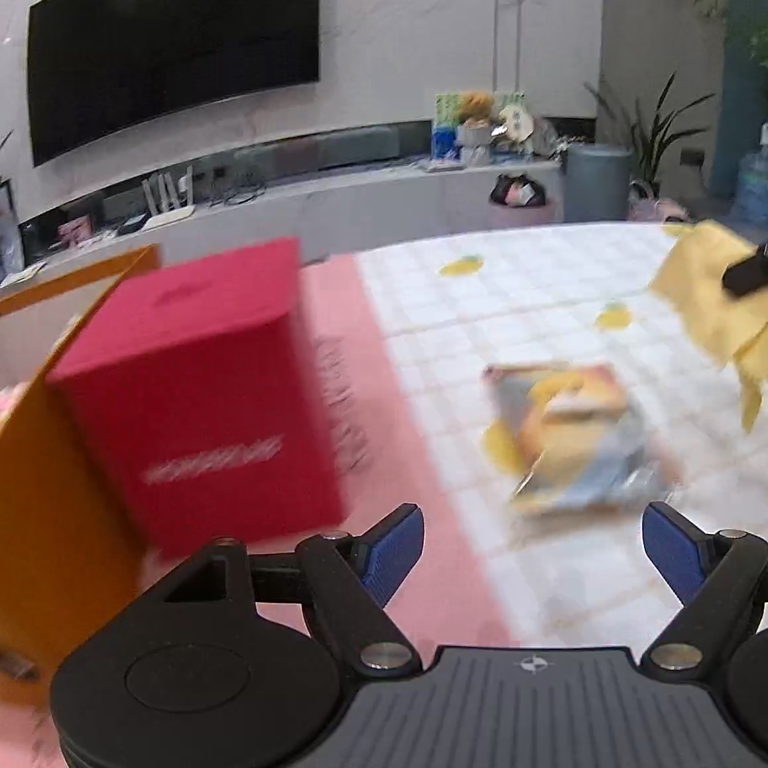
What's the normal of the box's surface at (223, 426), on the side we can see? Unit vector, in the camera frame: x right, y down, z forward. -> x=0.17, y=0.52, z=-0.84
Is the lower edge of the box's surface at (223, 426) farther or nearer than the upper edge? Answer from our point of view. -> Farther
